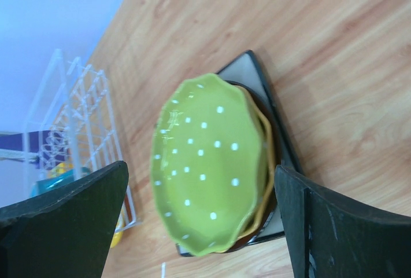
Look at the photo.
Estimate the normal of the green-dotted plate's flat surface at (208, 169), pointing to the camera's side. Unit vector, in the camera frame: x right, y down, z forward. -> x=-0.78, y=-0.08, z=-0.62
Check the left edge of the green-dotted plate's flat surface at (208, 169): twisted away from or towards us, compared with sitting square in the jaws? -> Away
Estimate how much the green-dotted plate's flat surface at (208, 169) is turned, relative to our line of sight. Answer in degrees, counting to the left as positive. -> 51
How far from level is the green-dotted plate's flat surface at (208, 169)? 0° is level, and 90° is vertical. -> 8 deg
